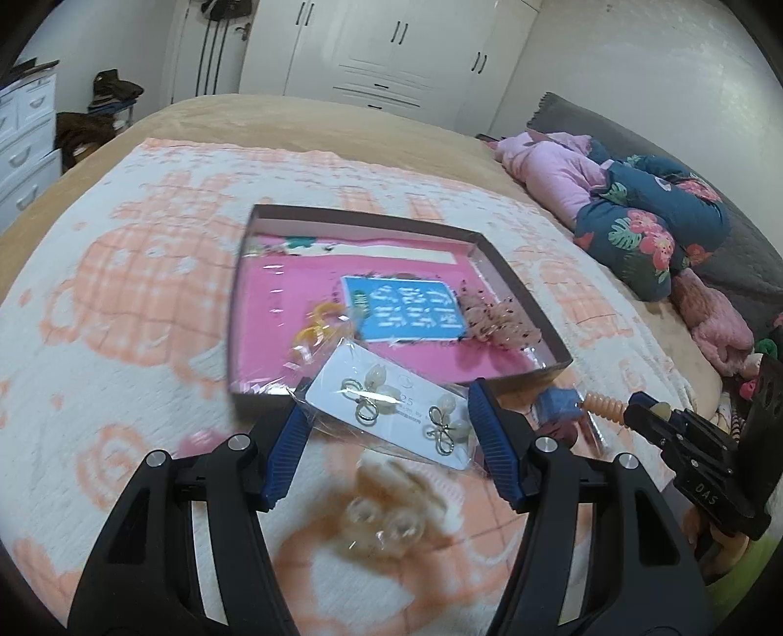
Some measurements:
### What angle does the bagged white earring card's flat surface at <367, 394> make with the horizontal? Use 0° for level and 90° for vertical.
1°

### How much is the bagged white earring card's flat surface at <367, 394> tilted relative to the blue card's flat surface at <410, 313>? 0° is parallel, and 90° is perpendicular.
3°

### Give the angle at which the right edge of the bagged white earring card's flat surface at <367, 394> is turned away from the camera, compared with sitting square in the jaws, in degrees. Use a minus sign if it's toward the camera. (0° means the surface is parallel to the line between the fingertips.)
15

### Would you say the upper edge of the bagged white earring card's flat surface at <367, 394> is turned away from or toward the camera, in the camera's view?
away

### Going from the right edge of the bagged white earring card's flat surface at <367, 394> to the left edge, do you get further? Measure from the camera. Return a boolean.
false

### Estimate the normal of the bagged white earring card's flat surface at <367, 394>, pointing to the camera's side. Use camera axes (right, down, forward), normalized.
(0.27, -0.68, -0.69)

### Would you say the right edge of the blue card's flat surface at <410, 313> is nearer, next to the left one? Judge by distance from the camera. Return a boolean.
false

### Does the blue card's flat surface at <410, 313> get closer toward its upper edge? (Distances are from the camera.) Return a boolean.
false

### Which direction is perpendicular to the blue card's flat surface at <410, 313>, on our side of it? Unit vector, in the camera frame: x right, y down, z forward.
(0.31, -0.66, -0.69)

